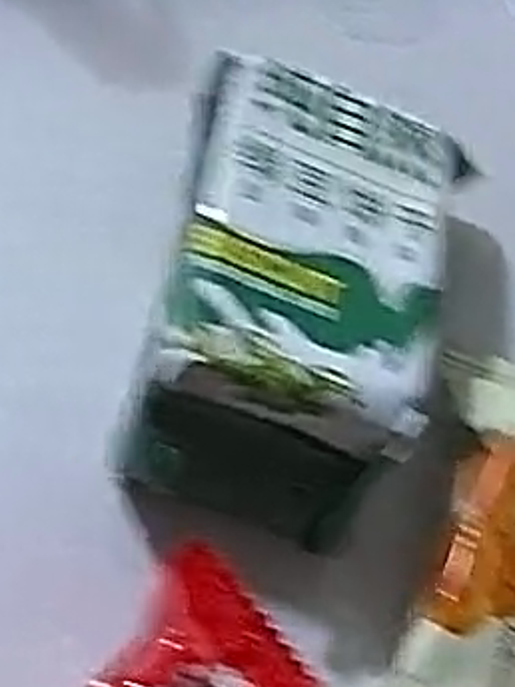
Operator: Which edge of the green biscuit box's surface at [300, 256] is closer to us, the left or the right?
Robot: Left.
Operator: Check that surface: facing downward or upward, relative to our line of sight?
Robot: Up.
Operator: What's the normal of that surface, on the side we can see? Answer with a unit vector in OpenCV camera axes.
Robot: [0.36, -0.47, -0.81]
